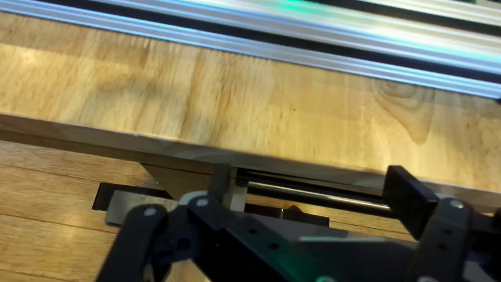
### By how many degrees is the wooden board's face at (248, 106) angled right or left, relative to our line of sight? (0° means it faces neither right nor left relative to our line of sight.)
4 degrees right

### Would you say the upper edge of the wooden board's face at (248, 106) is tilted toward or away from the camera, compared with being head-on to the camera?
Away

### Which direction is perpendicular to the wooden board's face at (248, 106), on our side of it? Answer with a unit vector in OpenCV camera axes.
[0.07, -0.37, -0.93]

